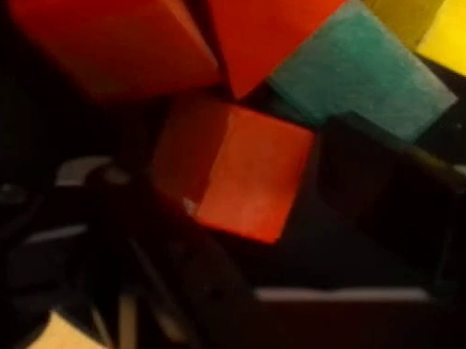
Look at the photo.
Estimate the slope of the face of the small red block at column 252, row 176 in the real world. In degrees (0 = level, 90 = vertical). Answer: 7°
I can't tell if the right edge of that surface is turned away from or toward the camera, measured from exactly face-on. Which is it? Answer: away
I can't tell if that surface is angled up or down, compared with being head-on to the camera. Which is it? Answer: down
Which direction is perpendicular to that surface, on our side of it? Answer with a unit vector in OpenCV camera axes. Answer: [0.36, 0.39, -0.85]
